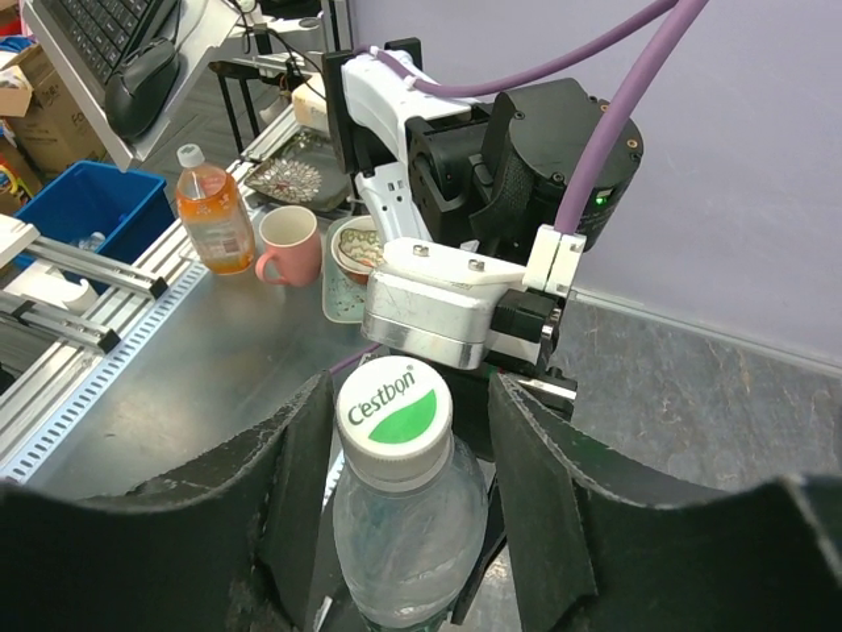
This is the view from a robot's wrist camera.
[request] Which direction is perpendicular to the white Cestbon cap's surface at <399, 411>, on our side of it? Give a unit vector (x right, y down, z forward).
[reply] (-0.01, -0.63, -0.78)
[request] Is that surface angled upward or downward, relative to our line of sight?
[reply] upward
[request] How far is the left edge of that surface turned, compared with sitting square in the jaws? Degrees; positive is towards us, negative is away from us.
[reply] -1
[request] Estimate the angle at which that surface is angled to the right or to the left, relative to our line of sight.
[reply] to the left by 3 deg
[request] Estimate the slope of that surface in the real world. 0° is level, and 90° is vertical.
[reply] 3 deg
